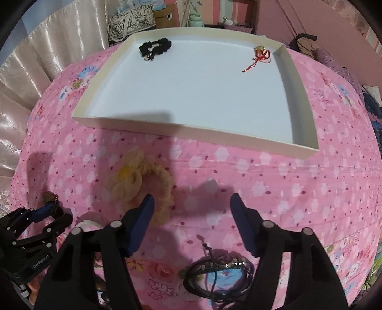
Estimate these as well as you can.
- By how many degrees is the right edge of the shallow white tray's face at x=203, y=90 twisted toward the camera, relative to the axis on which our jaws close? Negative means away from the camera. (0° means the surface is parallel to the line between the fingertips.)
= 4
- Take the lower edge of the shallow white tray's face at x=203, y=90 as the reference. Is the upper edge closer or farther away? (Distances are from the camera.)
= farther away
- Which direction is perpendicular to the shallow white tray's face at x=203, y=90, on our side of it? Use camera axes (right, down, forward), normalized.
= x=-0.08, y=-0.30, z=-0.95
